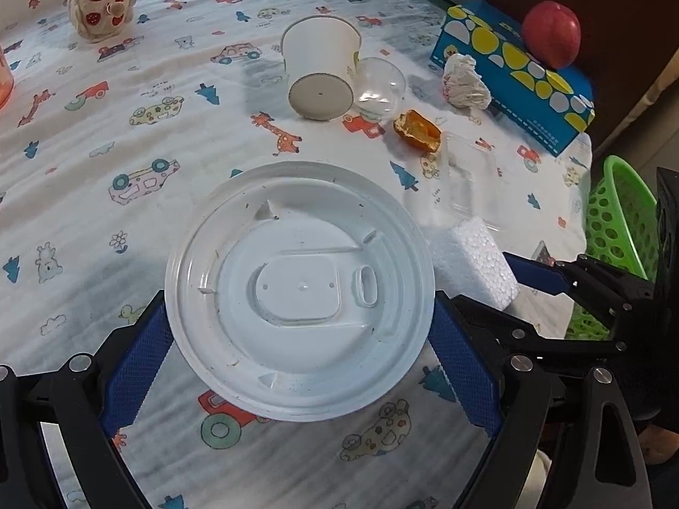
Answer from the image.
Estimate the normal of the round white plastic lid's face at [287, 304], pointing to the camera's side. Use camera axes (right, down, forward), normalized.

[0.15, -0.36, -0.92]

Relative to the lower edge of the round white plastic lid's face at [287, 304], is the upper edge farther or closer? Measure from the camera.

Farther.

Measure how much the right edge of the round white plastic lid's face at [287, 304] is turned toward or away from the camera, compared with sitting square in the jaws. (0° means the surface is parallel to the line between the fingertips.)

2 deg away from the camera.

